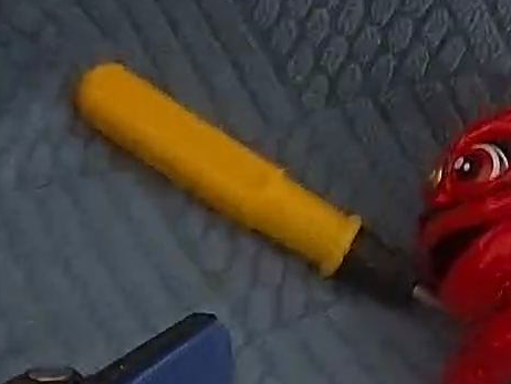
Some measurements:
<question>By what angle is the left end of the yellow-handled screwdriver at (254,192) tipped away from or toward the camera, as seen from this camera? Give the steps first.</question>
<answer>Ends: left (81,76); right (433,302)
Axis, right to left (right, down, forward): [-0.85, -0.53, 0.00]
Result: 0 degrees</answer>
